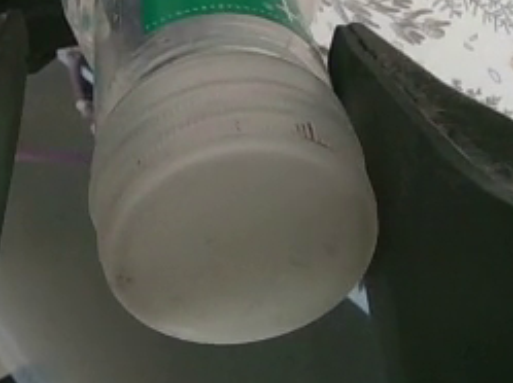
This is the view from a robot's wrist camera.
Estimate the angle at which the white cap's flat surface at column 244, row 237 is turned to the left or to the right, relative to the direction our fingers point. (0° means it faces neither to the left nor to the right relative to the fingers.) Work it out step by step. Normal (right, down, forward): (0.14, 0.67, -0.73)
Fingers: (-0.04, -0.92, 0.38)
Result: Right by 5 deg.
